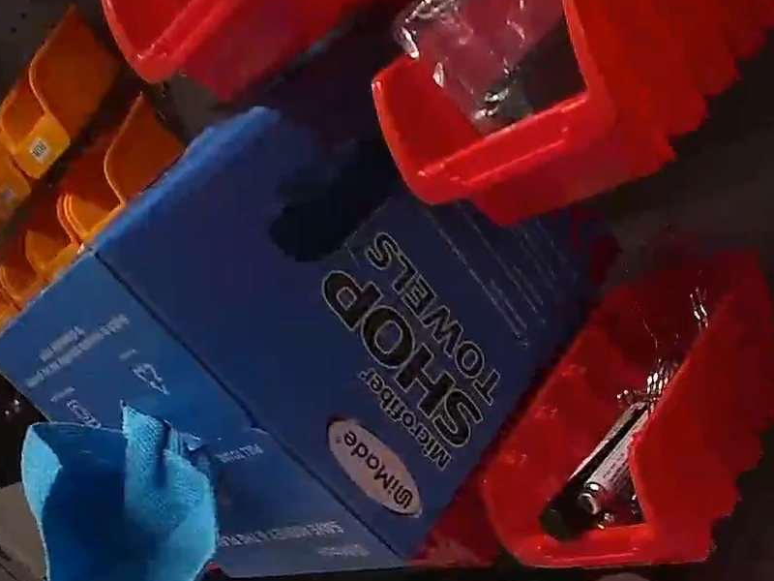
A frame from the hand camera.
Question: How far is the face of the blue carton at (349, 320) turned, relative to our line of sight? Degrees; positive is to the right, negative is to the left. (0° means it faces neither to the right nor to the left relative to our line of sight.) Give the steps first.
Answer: Normal (right, down, forward): [0.56, -0.24, -0.79]
Result: 33

